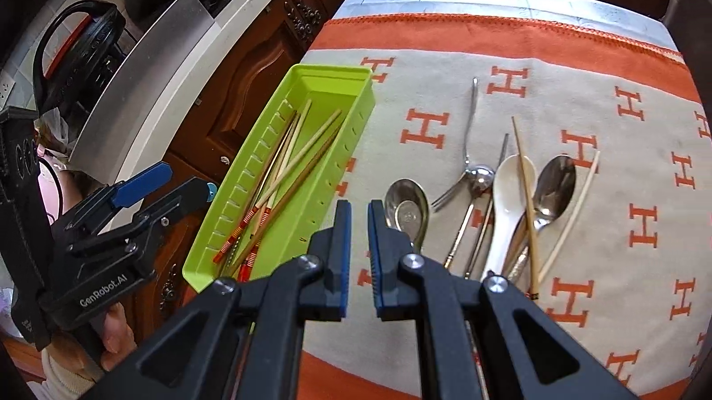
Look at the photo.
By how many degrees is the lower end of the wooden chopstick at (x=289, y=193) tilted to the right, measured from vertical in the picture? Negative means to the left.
-37
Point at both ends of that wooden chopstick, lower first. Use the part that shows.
(x=238, y=262) and (x=342, y=124)
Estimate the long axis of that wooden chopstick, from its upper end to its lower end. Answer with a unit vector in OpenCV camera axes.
x=-0.55, y=0.81, z=-0.17
